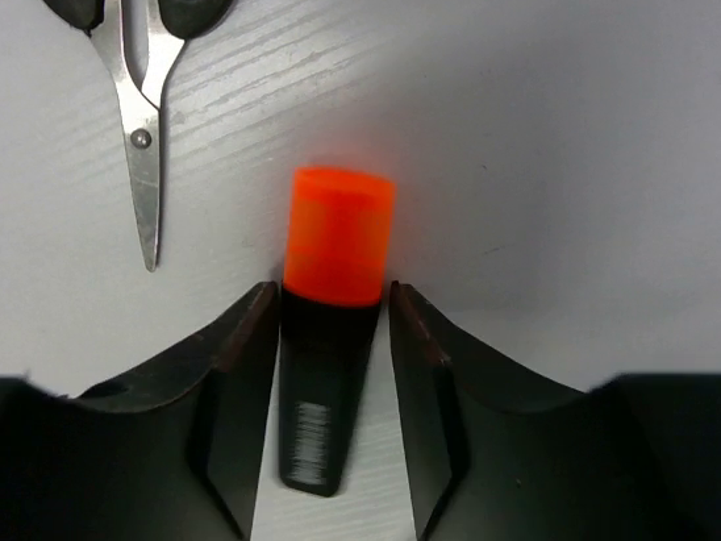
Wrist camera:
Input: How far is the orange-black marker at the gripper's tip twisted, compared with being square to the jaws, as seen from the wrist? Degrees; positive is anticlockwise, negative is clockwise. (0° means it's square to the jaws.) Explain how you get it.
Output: Ends: upper (347, 170); lower (307, 493)
Axis, lower to upper (right, down, forward): x=0.13, y=-0.89, z=-0.44
Fingers: x=-0.03, y=-0.81, z=0.59
Result: -8
